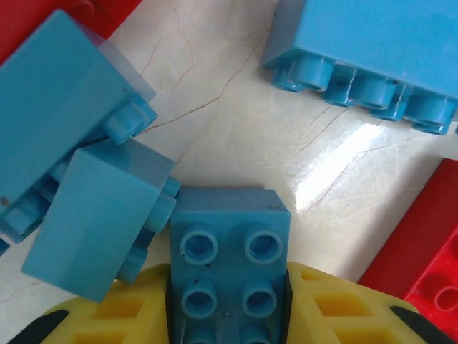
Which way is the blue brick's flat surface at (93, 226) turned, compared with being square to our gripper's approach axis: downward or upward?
Upward.
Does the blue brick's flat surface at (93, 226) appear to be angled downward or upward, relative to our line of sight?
Downward.
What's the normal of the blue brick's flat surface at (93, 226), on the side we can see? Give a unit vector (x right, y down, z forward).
x=0.12, y=0.24, z=-0.96
